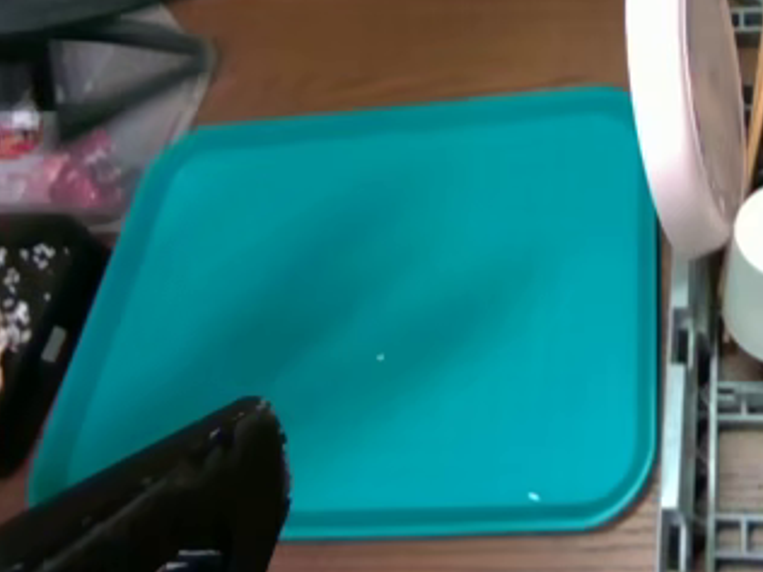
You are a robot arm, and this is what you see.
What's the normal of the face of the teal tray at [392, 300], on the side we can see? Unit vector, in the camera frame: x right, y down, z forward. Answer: [-0.44, -0.38, -0.81]
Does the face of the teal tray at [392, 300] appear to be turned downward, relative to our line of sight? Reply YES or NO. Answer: NO
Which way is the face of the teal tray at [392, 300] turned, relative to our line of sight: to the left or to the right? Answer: Left.
